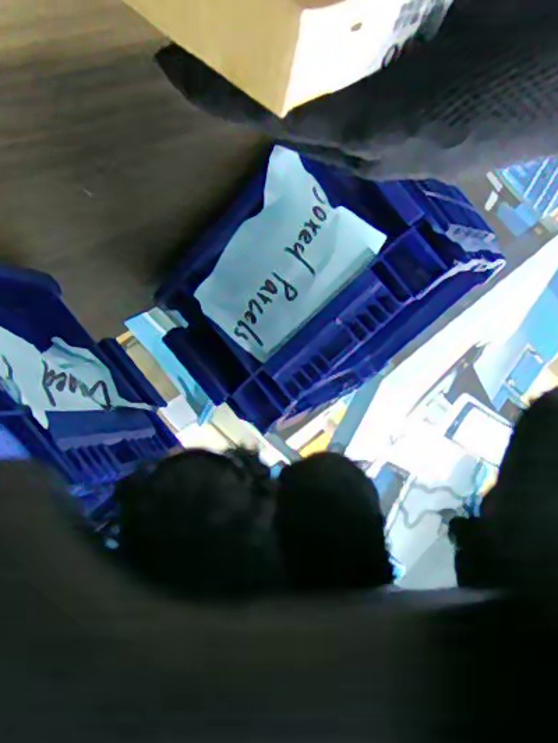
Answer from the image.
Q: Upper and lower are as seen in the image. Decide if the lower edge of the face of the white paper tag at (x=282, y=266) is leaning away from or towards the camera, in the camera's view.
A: Away
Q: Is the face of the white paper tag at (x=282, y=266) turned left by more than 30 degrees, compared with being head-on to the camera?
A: No
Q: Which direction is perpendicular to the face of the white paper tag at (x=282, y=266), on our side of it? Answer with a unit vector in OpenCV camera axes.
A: [-0.36, 0.30, -0.88]
